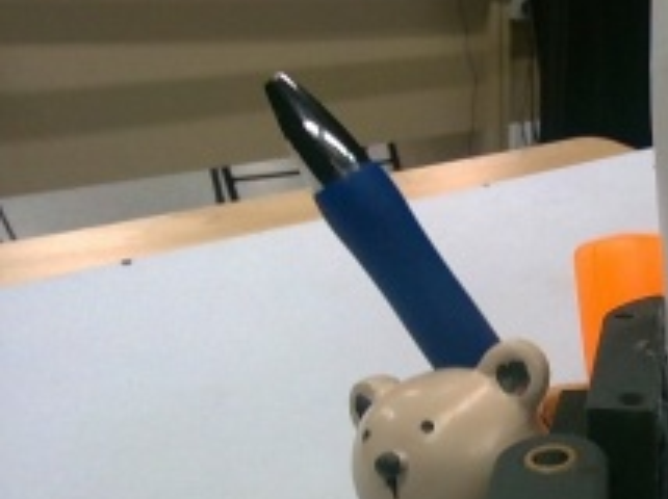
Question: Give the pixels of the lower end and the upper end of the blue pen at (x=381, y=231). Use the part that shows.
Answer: (x=474, y=364) and (x=272, y=76)

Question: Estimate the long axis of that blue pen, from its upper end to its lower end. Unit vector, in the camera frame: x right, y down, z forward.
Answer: [0.55, 0.84, -0.01]

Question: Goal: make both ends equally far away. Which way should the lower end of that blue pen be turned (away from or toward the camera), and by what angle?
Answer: 0°

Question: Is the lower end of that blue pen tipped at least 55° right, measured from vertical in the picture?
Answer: no

